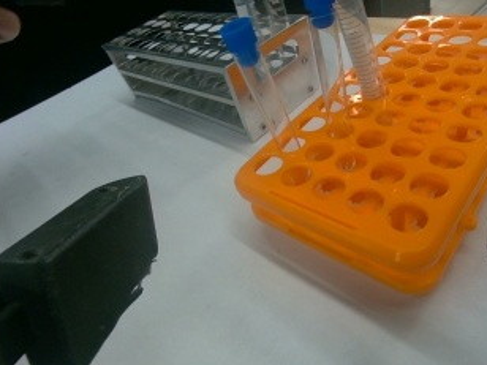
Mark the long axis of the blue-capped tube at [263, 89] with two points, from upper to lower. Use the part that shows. [233, 21] and [290, 151]
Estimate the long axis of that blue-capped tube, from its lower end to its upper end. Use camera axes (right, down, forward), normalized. x=-0.40, y=-0.62, z=-0.68
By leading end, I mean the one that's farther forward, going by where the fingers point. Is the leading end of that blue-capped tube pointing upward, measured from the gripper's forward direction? No.
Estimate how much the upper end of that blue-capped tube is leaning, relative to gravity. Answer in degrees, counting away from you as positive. -6
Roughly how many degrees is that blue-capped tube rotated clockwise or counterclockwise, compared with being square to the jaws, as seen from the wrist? 20 deg CCW.
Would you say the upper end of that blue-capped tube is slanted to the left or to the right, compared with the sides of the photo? Left.
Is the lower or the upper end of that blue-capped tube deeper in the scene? Lower.
